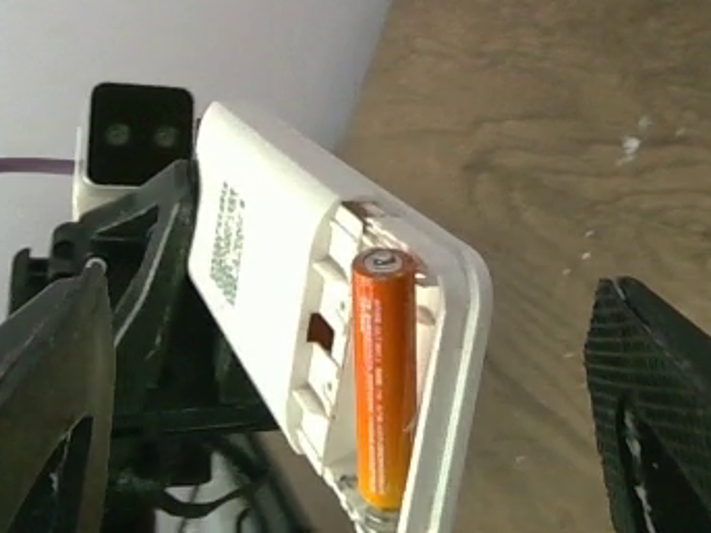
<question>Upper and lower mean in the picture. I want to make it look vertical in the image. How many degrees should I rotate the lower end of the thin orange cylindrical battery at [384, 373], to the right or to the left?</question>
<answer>Turn it to the left by 1°.</answer>
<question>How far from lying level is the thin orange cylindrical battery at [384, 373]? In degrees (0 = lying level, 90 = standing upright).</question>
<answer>25°.</answer>
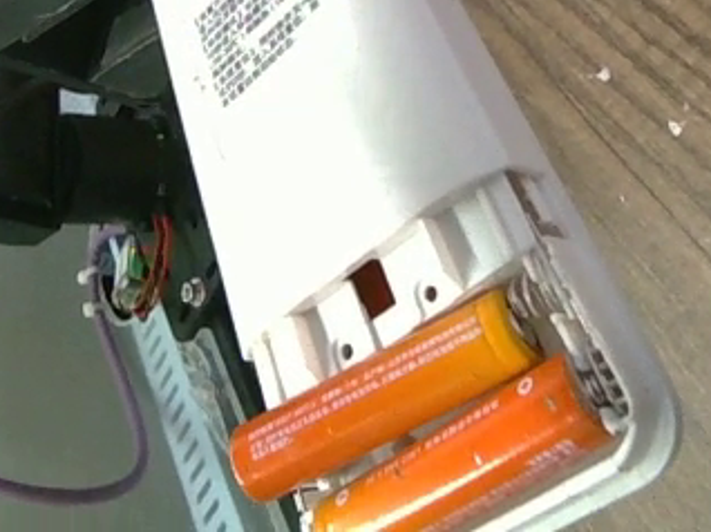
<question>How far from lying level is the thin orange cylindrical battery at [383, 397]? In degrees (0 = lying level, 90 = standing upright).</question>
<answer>20°.</answer>
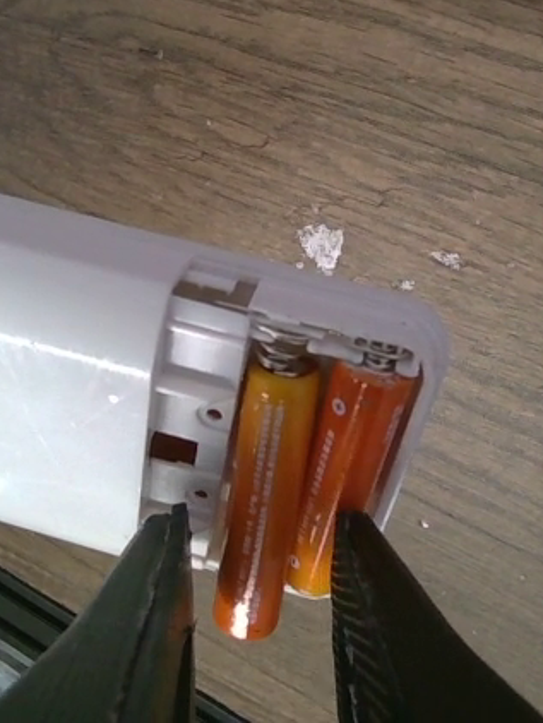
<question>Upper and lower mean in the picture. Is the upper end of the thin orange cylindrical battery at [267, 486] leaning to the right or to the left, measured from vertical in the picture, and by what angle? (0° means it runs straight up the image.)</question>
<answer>To the right by 9°.</answer>
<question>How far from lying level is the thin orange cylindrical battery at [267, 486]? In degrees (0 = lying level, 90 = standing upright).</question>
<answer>4°.</answer>
